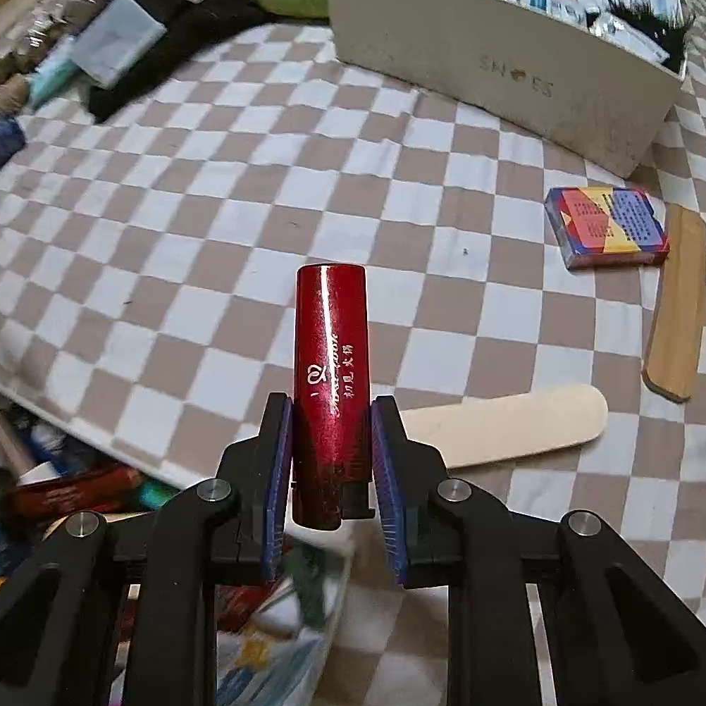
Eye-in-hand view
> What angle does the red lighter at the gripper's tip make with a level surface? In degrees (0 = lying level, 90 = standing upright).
10°
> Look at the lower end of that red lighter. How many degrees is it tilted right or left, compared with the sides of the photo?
0°
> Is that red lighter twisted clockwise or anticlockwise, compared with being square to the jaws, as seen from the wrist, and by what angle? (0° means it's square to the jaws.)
0°
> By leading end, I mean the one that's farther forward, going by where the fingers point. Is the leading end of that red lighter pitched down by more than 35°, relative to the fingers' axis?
No
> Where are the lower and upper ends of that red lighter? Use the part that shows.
x=329, y=529 and x=331, y=264
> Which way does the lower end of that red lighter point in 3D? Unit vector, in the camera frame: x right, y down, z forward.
x=0.01, y=0.99, z=-0.17
